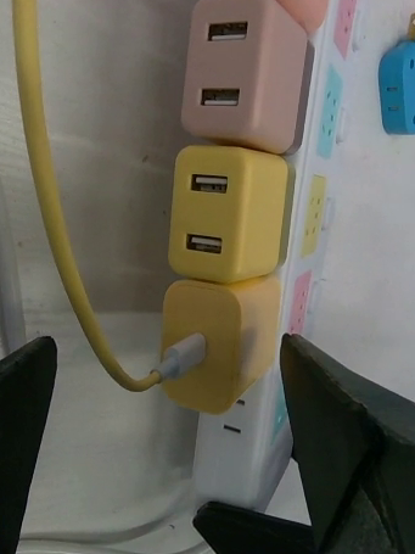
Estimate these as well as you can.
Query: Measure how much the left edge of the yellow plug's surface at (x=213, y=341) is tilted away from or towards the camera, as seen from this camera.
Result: away by 20 deg
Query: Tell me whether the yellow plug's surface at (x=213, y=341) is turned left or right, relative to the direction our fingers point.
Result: left
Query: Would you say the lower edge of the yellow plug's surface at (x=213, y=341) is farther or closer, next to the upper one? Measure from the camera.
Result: farther
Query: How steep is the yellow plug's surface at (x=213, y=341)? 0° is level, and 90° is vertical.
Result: 63 deg
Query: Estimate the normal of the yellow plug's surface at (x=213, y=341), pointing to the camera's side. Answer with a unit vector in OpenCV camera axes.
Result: x=-0.33, y=0.20, z=-0.92
